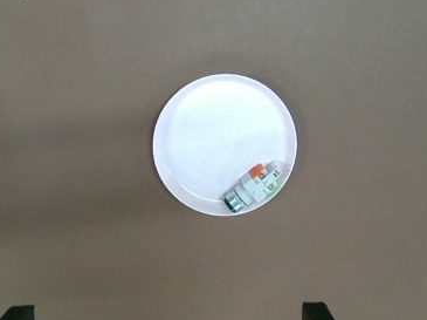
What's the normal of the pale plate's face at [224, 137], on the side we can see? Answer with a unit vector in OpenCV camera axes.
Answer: x=0.05, y=0.22, z=-0.97
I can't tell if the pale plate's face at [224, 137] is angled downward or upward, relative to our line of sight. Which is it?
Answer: downward
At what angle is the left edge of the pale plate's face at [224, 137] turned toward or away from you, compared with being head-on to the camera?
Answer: toward me by 4°
